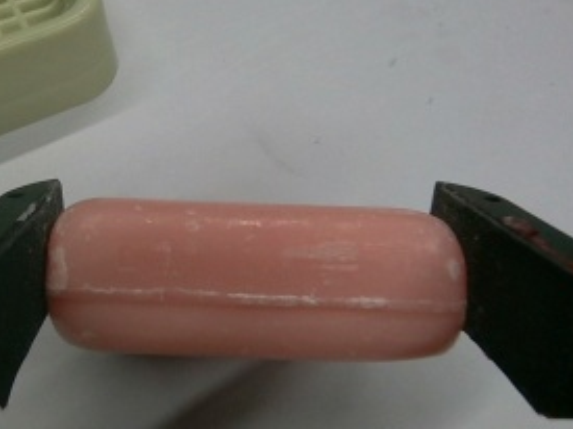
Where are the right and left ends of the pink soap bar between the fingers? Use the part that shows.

column 465, row 293 and column 47, row 277

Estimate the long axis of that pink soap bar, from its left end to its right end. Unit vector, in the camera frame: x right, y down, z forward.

[0.99, 0.03, 0.17]

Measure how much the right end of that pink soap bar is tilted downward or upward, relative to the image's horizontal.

downward by 2 deg

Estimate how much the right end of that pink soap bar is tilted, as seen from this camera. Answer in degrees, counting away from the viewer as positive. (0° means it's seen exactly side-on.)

6

